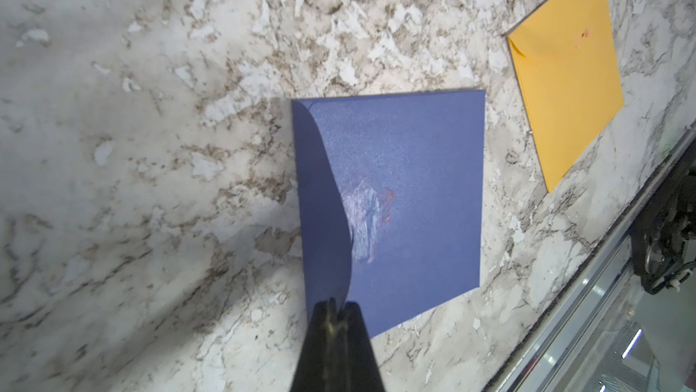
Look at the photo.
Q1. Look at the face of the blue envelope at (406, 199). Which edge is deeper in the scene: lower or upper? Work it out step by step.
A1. Normal (right, down, forward): [0.50, 0.24, -0.83]
Result: The lower edge

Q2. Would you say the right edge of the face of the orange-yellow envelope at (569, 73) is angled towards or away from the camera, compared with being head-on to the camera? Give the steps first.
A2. Normal (right, down, forward): [0.49, 0.25, -0.83]
Result: Away from the camera

